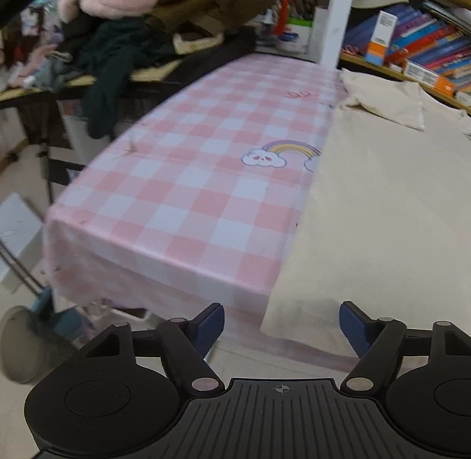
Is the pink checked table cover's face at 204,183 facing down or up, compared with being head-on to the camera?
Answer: up
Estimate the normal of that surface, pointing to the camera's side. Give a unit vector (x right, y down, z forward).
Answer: x=0.02, y=-0.63, z=-0.77
